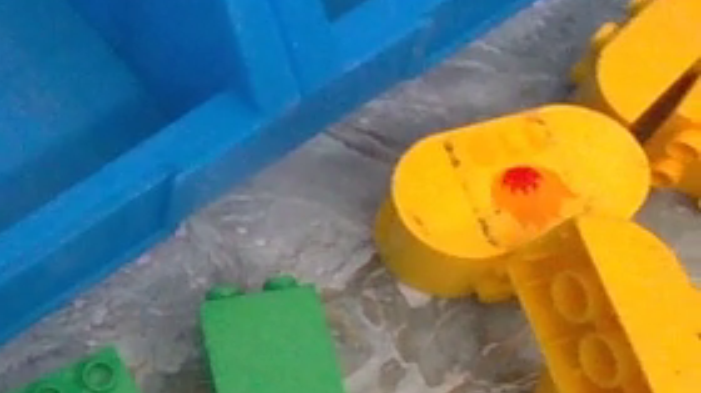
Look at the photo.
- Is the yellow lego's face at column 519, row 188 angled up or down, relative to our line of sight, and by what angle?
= 25° up
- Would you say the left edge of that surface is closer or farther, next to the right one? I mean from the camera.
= closer
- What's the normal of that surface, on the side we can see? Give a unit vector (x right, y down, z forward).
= [0.13, -0.40, -0.91]
